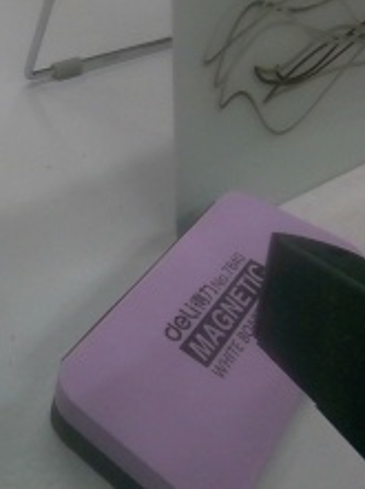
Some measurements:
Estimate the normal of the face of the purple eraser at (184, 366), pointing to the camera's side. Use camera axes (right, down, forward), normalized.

x=0.29, y=-0.66, z=-0.69

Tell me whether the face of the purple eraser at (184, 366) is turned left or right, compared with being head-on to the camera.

right

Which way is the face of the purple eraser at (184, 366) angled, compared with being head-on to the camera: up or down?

up

